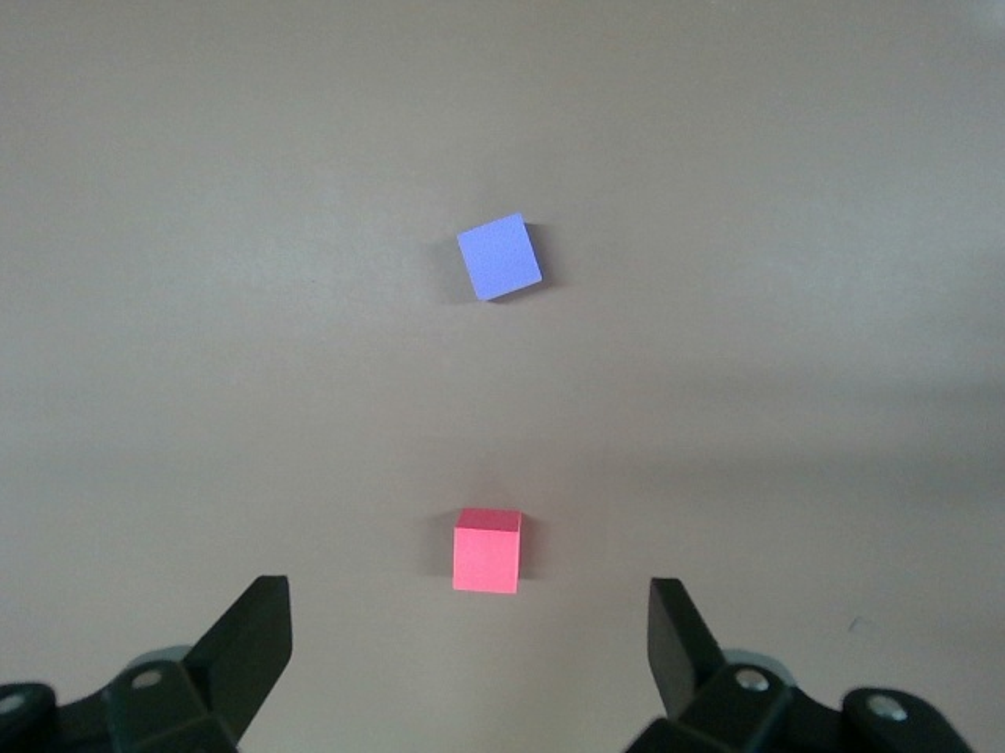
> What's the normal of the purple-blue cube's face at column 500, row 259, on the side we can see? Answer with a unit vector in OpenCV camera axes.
(-0.04, 0.13, -0.99)
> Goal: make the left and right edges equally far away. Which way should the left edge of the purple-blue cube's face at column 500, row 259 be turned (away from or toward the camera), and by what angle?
turn it 3 degrees toward the camera
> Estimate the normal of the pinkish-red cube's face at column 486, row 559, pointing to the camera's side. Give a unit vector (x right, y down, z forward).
(-0.06, 0.11, -0.99)
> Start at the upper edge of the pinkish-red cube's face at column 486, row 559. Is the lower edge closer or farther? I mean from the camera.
farther
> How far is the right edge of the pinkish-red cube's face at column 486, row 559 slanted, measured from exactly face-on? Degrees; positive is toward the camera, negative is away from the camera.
5
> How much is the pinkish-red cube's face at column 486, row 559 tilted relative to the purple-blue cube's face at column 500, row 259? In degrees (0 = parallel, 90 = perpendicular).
2 degrees
